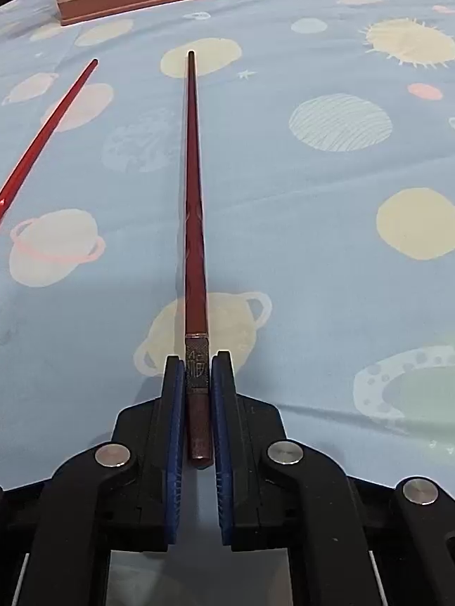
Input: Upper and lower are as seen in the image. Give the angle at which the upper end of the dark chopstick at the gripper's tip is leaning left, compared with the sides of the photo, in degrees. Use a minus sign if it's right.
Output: 1
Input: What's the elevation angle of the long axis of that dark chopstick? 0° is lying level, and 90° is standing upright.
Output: 3°
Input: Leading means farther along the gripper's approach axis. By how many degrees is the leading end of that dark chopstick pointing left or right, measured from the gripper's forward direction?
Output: 2° left
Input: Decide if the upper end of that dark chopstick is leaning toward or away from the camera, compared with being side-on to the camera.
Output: Away from the camera
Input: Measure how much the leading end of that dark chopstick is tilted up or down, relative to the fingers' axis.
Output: 35° up
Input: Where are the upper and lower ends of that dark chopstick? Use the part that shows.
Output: <190, 51> and <199, 468>
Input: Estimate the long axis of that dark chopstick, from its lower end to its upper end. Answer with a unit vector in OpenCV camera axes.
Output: x=-0.06, y=-0.82, z=0.58
